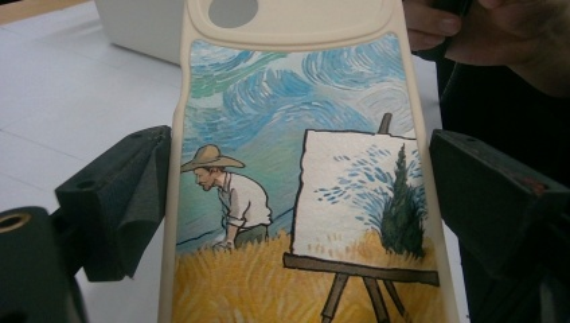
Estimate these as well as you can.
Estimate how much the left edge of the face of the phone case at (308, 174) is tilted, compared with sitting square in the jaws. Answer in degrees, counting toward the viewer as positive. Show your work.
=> Normal (right, down, forward): x=-0.02, y=-0.30, z=-0.95
Line between the fingertips: x=1.00, y=0.00, z=0.00
Result: -1
